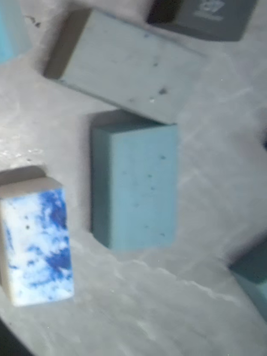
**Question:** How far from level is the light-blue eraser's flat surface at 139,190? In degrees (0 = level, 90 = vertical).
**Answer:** 1°

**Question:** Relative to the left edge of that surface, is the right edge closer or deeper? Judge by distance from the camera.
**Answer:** deeper

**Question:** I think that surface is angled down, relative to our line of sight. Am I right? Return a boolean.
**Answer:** true

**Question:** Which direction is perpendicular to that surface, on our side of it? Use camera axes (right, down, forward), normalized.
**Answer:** [0.65, 0.35, -0.67]

